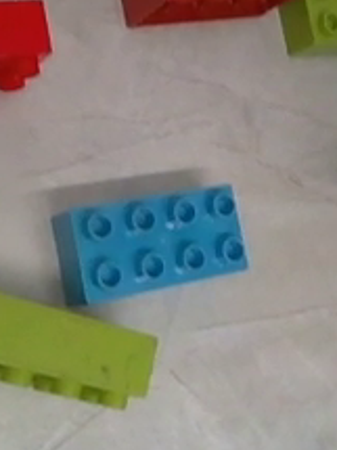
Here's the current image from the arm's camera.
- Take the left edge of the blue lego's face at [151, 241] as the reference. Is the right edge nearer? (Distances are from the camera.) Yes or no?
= No
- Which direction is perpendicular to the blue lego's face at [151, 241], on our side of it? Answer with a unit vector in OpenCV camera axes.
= (0.44, -0.13, -0.89)
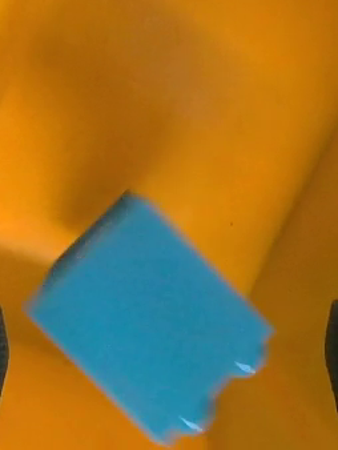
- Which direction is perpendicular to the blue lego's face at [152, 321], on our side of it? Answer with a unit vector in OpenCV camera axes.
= (0.01, -0.11, -0.99)
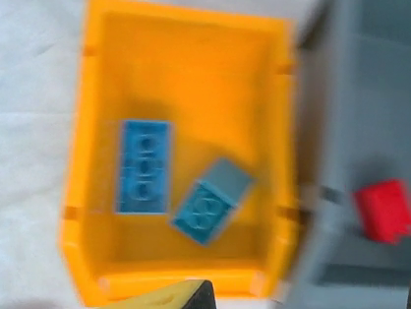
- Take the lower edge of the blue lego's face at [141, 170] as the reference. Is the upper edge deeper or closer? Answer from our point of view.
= Deeper
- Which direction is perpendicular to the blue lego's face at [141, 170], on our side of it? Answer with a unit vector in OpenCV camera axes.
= (0.01, -0.19, -0.98)
